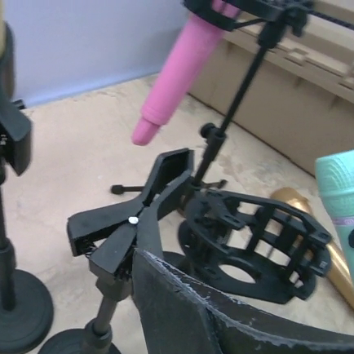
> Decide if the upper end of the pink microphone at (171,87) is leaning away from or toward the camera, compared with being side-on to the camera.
toward
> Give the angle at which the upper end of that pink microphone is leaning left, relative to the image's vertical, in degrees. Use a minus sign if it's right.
-30
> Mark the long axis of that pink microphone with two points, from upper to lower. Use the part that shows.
(208,21) and (138,145)
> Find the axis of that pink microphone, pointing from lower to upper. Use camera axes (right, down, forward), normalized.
[0.49, -0.73, -0.47]
